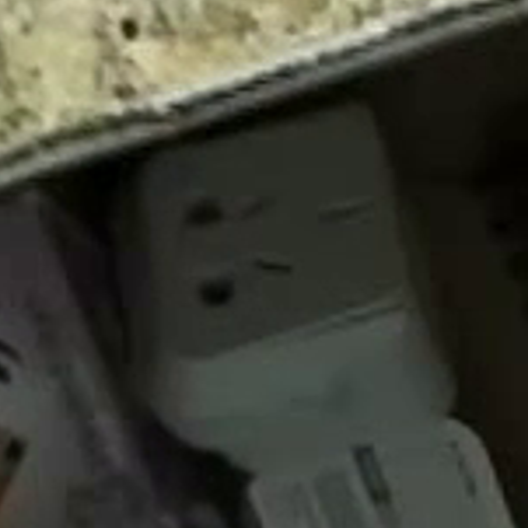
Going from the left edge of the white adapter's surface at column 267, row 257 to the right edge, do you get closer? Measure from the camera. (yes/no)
yes
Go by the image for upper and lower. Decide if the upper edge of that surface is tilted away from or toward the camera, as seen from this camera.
away
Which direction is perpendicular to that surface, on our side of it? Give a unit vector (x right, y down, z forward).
(-0.27, -0.56, -0.78)
